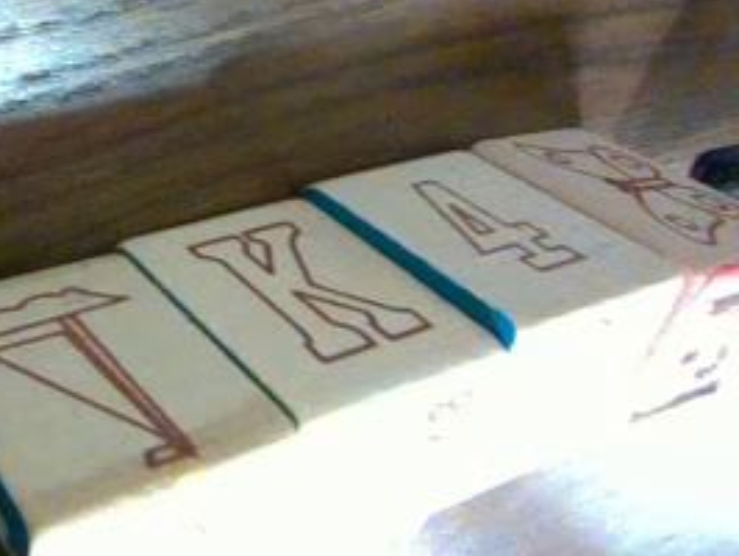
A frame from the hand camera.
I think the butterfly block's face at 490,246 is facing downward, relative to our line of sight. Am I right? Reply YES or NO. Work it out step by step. Normal (right, down, forward): x=0.30, y=-0.78, z=-0.54
Result: NO
